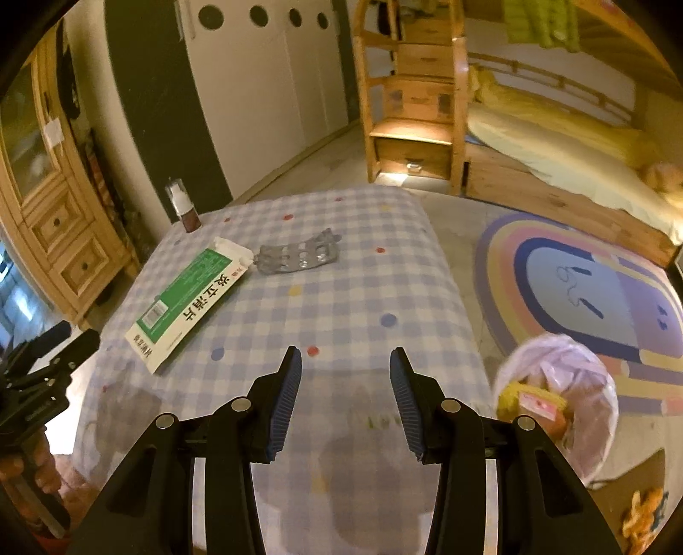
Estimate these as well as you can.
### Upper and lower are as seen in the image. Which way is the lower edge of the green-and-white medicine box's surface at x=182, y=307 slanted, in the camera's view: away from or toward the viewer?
toward

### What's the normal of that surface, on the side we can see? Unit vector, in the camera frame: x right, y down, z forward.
[-0.03, -0.66, -0.75]

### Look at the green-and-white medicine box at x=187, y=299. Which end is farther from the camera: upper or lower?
upper

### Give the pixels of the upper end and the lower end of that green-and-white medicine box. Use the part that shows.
x=244, y=242 and x=137, y=359

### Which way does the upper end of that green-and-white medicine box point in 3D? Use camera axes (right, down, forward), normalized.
[0.49, -0.66, 0.57]

